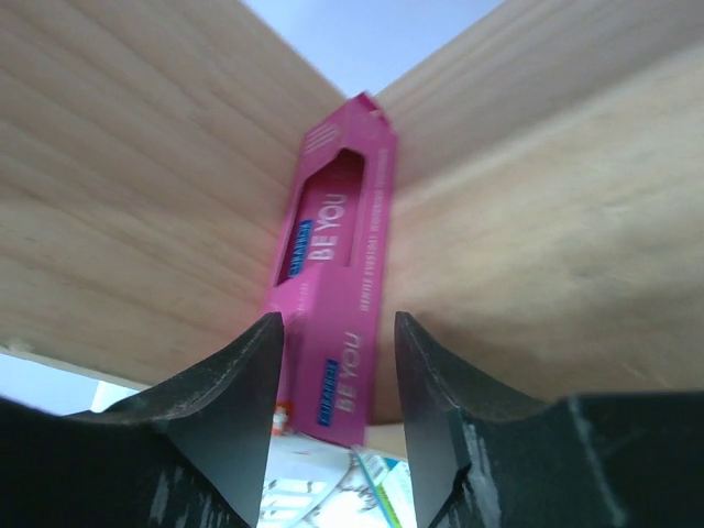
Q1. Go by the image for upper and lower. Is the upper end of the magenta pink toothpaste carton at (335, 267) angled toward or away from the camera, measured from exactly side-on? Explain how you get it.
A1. Ends: upper (355, 92); lower (314, 443)
Axis, lower to upper (right, down, forward): x=0.07, y=-0.83, z=0.56
Result: away

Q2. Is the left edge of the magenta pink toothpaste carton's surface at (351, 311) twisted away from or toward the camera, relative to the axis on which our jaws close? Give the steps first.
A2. Normal (right, down, forward): x=0.60, y=-0.35, z=-0.72
Line between the fingertips: x=1.00, y=-0.01, z=-0.01
Result: toward

